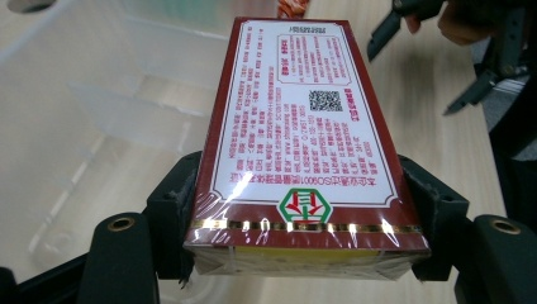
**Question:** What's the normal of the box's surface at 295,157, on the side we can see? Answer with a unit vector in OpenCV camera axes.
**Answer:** [0.03, -0.59, -0.81]

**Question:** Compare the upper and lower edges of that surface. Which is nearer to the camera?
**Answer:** The lower edge.

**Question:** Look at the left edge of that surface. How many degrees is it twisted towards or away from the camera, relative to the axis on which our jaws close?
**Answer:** Towards the camera by 2 degrees.

